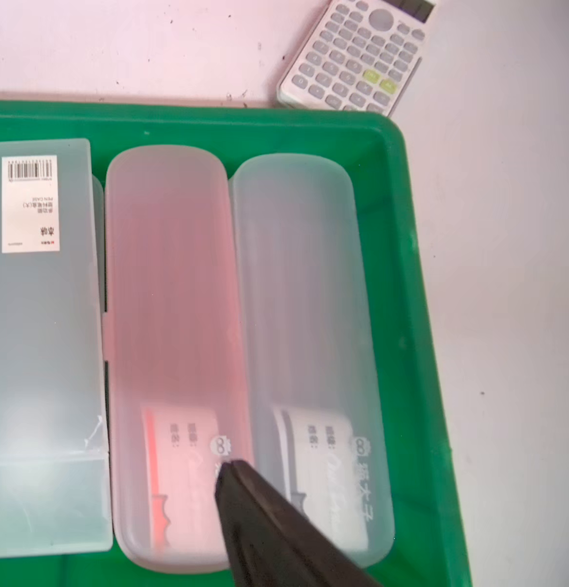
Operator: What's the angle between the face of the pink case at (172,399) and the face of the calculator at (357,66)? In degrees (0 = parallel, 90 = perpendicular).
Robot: 3 deg
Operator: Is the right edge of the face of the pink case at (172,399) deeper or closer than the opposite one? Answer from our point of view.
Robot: Deeper
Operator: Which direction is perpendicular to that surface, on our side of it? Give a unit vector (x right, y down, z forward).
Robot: (0.51, -0.21, -0.83)
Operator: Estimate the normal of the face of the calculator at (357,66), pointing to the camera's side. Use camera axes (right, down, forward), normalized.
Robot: (0.55, -0.17, -0.82)
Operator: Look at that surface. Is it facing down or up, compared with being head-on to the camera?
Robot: Up
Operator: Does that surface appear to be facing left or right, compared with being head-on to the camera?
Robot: Right
